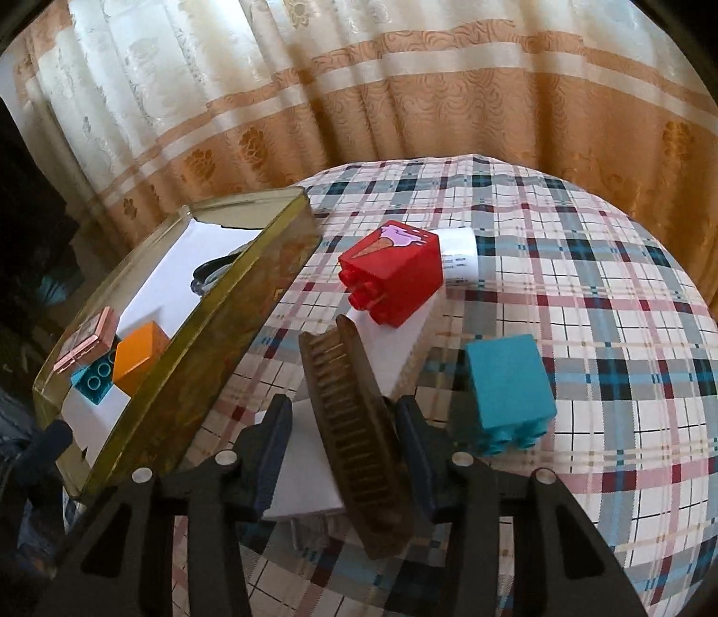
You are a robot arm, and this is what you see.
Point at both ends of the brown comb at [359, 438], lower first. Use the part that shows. [397, 553] and [322, 320]
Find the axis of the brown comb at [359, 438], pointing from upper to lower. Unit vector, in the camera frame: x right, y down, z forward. [0.31, 0.81, -0.50]
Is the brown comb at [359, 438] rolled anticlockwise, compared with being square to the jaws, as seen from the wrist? yes
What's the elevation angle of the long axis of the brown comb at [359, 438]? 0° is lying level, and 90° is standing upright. 16 degrees
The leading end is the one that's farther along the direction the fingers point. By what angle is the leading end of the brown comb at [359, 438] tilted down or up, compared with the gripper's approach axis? up by 46 degrees
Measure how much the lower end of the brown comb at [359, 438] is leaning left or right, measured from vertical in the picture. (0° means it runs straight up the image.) right by 18 degrees
